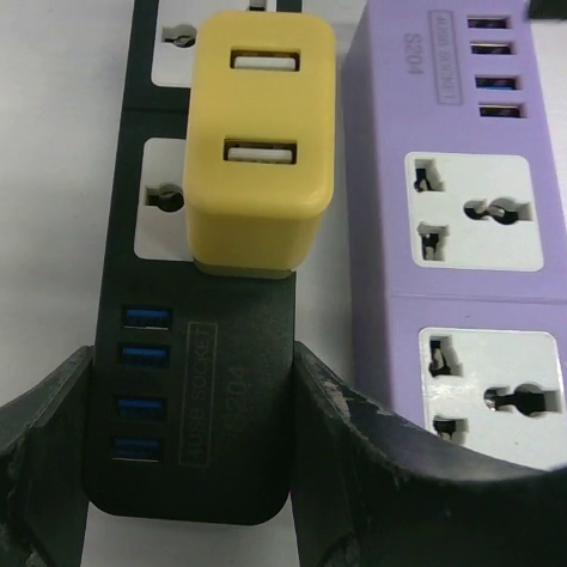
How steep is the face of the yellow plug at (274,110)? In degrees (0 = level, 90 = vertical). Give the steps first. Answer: Normal (right, down, forward): [0.13, -0.26, -0.96]
Up: [0.13, -0.30, -0.94]
Result: 2 deg
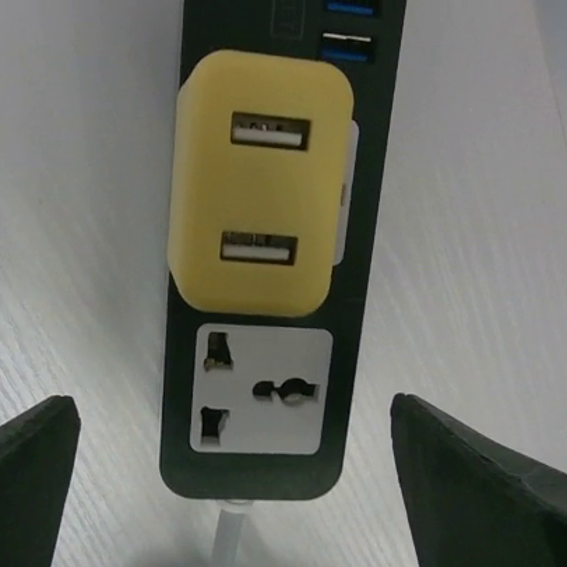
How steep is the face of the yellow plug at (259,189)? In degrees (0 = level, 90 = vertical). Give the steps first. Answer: Normal (right, down, forward): [0.19, 0.18, -0.97]
Up: [0.19, 0.22, -0.96]
Result: 2 deg
